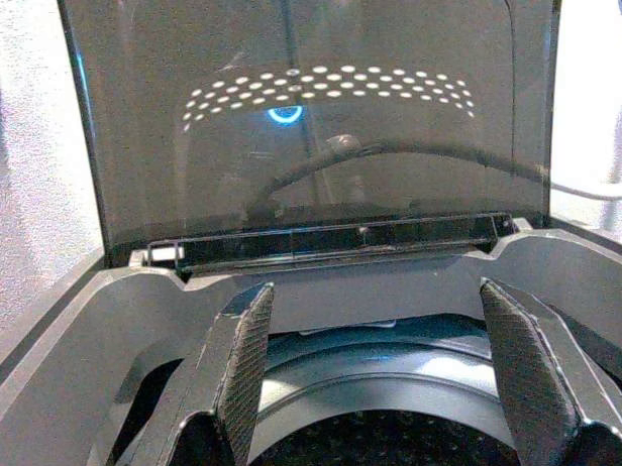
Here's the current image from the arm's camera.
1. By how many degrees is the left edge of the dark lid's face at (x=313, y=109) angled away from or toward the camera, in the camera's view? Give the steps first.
Normal (right, down, forward): [0.11, 0.25, -0.96]
Result: toward by 7°
